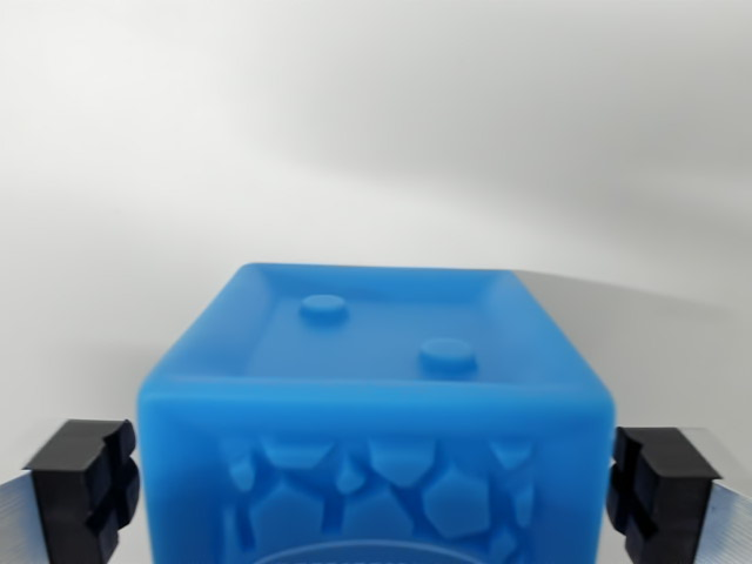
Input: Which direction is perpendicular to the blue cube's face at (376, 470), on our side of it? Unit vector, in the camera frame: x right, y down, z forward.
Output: (0.01, 0.26, -0.96)
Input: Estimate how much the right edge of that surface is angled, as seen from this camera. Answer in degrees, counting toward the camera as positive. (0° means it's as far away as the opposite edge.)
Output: -1
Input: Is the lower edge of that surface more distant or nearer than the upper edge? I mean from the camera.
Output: More distant.
